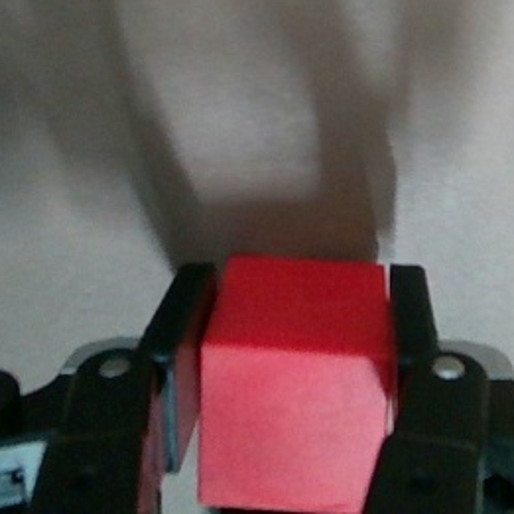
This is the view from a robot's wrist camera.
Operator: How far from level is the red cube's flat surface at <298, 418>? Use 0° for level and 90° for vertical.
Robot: 12°
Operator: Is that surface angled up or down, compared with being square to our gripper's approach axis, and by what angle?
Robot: 6° down
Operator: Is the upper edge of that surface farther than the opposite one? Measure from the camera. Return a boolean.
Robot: false
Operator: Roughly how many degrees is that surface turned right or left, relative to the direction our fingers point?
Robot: 2° left
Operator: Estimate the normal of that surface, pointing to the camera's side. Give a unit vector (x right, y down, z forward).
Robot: x=-0.14, y=0.44, z=-0.89
